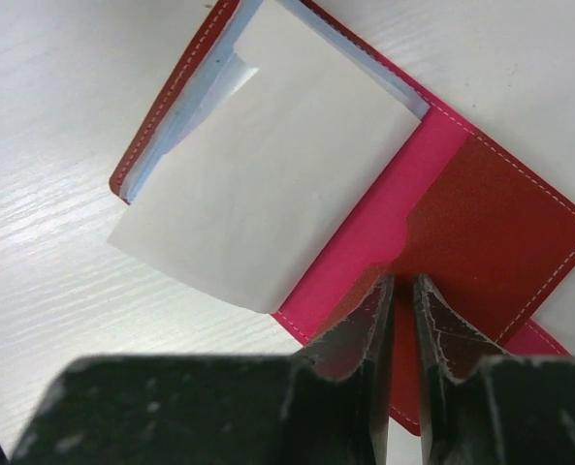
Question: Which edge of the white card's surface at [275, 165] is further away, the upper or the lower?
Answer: Lower.

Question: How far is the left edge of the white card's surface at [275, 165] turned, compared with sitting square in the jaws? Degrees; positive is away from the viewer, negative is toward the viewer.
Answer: -14

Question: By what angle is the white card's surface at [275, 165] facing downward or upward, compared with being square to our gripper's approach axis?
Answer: Up by 33°.

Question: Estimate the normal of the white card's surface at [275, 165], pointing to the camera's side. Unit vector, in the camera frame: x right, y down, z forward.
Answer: (-0.03, 0.29, -0.96)

